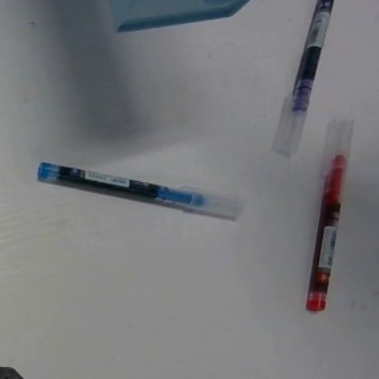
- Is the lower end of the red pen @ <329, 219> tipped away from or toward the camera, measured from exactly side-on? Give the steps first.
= Ends: lower <316, 312>; upper <343, 119>
Axis, upper to lower (right, down, forward): [-0.12, 0.86, -0.50]
Result: Toward
